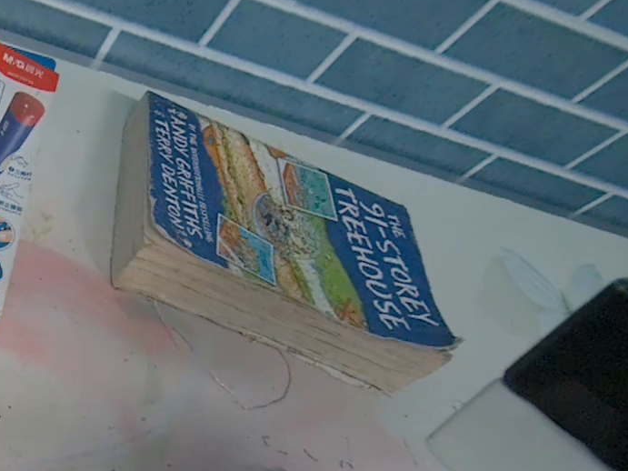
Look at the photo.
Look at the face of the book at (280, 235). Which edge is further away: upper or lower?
The upper edge.
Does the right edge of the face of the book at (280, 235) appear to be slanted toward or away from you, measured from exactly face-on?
Away from me.
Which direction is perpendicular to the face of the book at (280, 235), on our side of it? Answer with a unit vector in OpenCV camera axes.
[0.66, -0.61, -0.43]
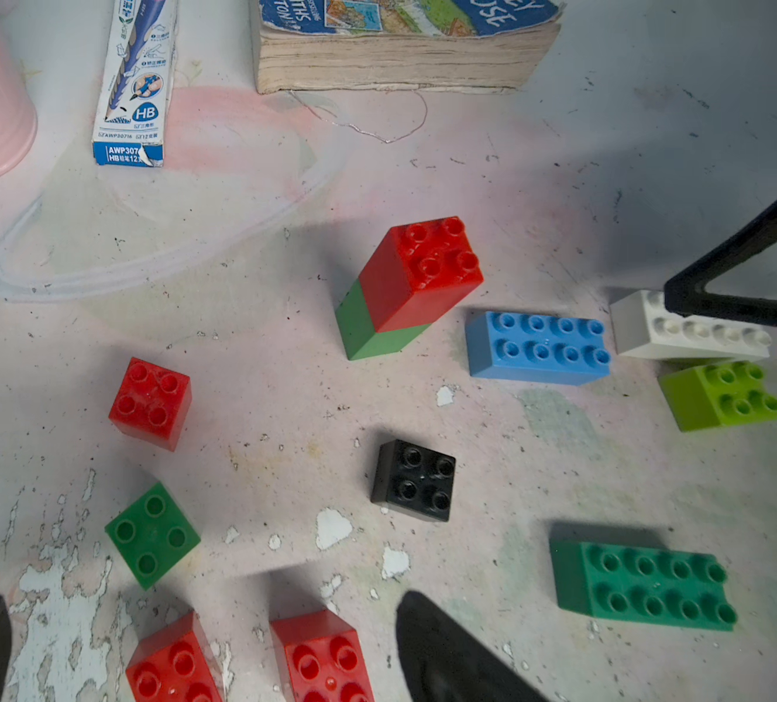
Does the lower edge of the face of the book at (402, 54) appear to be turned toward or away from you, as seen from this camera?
Away from me.
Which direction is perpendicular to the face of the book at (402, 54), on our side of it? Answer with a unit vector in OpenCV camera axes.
[0.16, 0.92, -0.36]
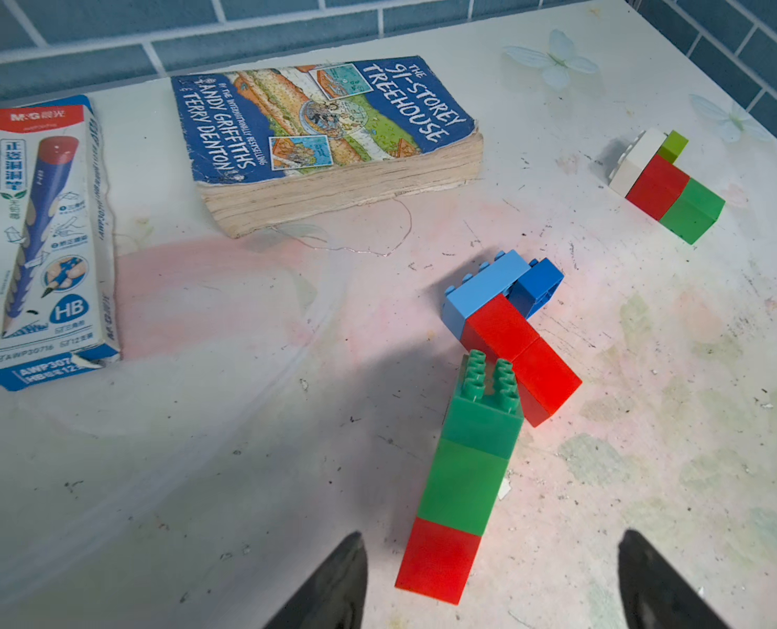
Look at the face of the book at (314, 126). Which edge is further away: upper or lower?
The upper edge.
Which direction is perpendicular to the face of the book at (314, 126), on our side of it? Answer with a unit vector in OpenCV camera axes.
[-0.08, -0.54, -0.84]
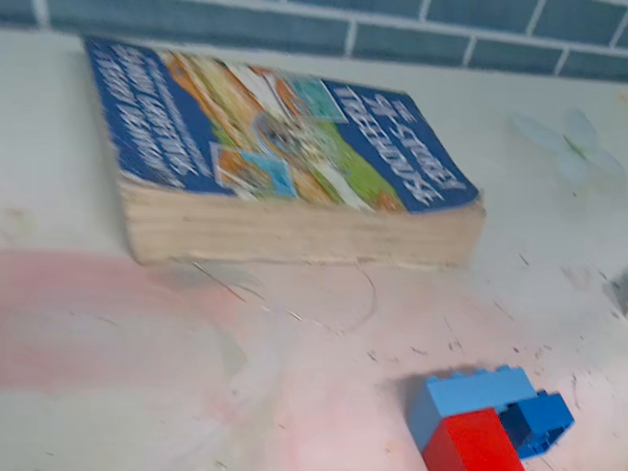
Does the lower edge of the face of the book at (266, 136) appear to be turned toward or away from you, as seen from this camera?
Toward me.
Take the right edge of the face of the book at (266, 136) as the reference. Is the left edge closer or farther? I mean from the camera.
Closer.
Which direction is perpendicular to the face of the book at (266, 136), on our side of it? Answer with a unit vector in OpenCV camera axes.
[0.19, -0.81, -0.56]
